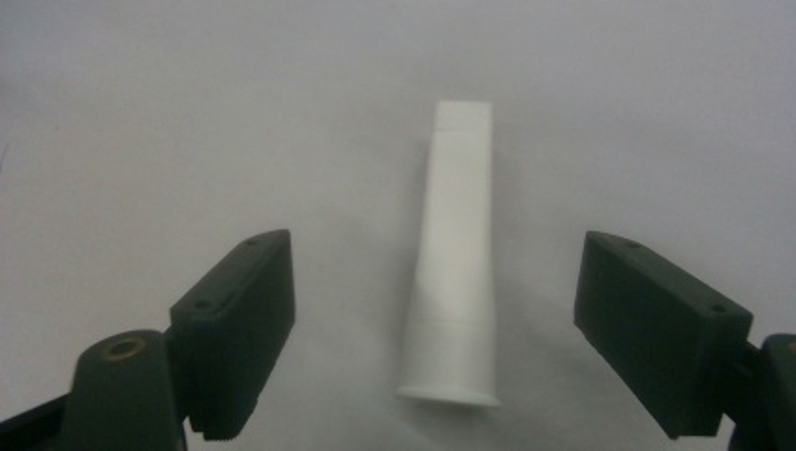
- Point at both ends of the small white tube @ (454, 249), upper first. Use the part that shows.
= (461, 102) and (446, 401)
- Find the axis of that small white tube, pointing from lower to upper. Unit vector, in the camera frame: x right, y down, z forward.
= [0.10, -0.90, 0.42]
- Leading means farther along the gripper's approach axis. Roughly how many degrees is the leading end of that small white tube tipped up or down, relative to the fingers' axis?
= 47° up.
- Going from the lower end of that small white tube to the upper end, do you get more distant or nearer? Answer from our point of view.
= More distant.
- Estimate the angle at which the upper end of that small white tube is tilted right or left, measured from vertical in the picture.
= 3° right.
